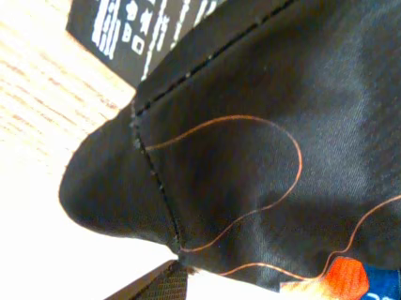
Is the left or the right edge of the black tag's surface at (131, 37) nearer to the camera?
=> Right.
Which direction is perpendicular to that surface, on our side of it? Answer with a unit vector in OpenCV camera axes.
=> x=-0.33, y=0.36, z=-0.87
